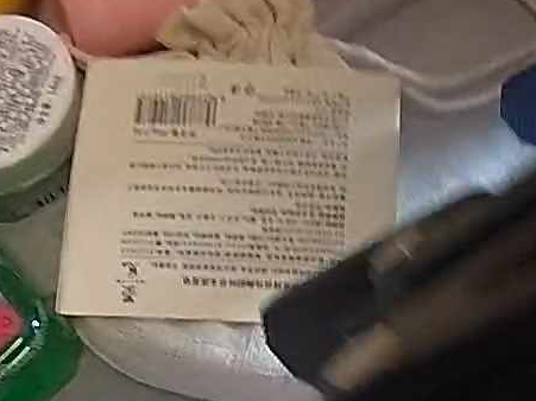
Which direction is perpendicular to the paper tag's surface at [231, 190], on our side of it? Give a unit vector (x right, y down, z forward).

[0.03, -0.31, -0.95]

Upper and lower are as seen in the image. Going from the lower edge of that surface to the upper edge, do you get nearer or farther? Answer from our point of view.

Farther

